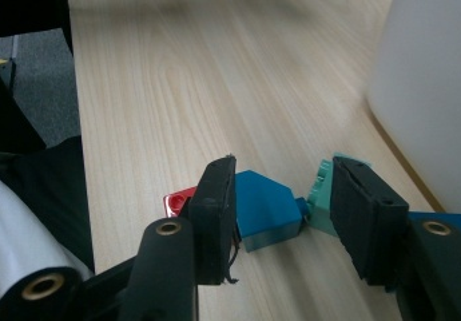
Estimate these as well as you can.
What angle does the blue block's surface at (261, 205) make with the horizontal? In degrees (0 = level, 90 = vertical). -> 1°
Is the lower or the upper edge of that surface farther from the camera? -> upper
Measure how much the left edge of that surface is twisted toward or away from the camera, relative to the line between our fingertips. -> 2° away
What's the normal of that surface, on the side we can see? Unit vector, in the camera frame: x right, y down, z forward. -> x=-0.11, y=-0.48, z=-0.87
